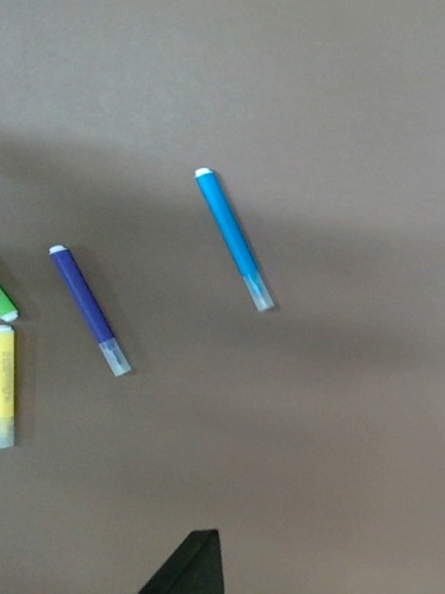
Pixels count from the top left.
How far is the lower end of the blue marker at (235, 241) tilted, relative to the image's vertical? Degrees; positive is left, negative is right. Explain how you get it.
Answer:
Ends: lower (267, 309); upper (201, 168)
Result: -25
